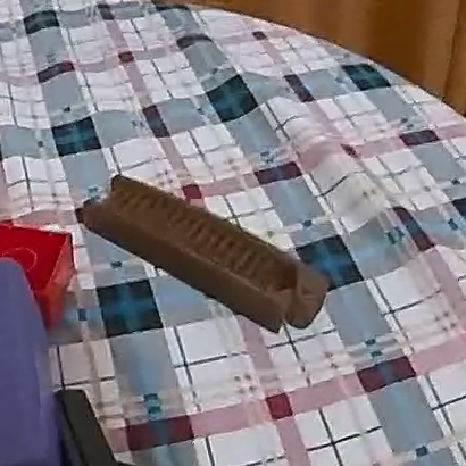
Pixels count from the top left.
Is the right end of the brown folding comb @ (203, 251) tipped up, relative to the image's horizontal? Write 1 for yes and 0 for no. 0
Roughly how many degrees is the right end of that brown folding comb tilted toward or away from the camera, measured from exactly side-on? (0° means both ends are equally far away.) toward by 24 degrees
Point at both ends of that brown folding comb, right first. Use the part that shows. (315, 315) and (89, 188)
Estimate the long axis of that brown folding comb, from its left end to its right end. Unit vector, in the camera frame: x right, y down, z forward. (0.83, 0.43, -0.36)
